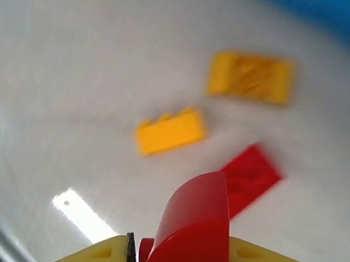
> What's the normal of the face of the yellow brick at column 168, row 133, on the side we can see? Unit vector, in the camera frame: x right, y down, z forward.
[-0.15, -0.10, -0.98]
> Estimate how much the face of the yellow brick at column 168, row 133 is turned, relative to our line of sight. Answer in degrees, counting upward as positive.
6
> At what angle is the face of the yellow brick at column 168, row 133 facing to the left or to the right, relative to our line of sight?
To the left by 10°
